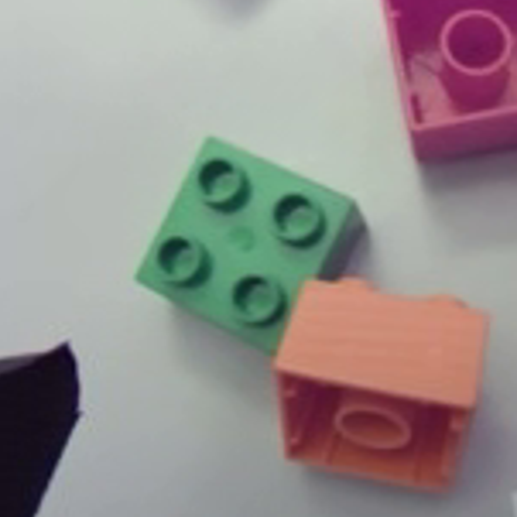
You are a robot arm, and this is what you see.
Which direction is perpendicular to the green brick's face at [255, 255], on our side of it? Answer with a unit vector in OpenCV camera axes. x=-0.24, y=-0.17, z=-0.95
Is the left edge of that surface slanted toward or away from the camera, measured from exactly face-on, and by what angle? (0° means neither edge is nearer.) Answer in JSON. {"direction": "away", "degrees": 15}
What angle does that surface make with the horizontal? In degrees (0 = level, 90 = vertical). 1 degree
